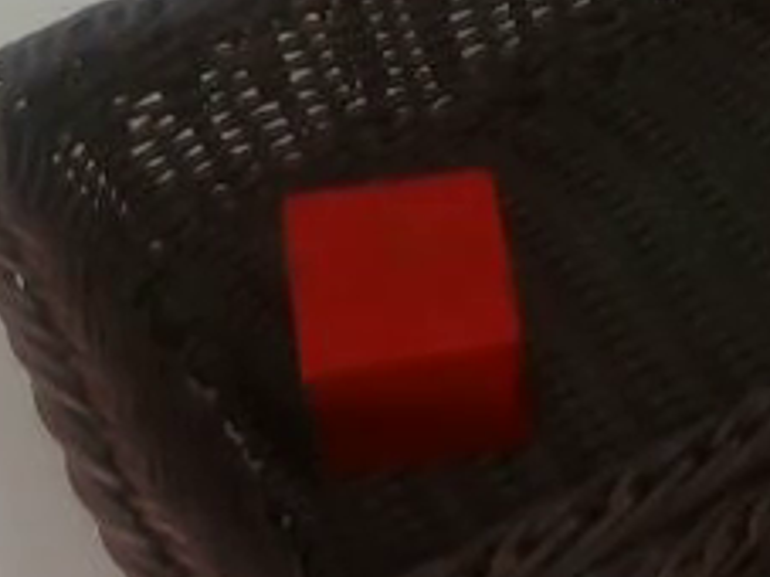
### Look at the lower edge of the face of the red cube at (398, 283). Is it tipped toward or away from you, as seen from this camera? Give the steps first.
Normal (right, down, forward): x=-0.09, y=-0.53, z=-0.84
Result: Toward.

